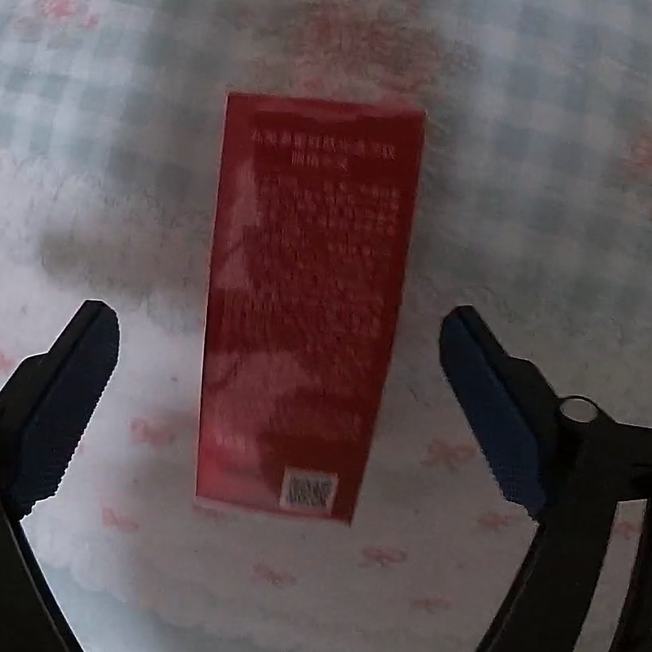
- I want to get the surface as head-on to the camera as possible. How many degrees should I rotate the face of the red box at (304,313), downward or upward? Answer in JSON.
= {"turn": "up", "degrees": 17}
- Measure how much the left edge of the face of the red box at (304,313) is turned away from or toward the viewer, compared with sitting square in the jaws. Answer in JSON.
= {"direction": "away", "degrees": 11}
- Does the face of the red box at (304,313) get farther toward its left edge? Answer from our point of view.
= Yes
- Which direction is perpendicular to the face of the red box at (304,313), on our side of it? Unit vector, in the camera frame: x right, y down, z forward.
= (-0.09, 0.31, -0.95)
